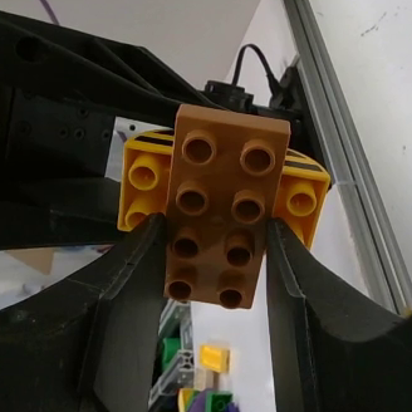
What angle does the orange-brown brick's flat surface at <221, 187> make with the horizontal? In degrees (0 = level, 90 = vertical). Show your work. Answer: Normal (right, down, forward): [-0.09, 0.42, -0.90]
Up: [-0.95, -0.12, -0.28]
Result: 73°
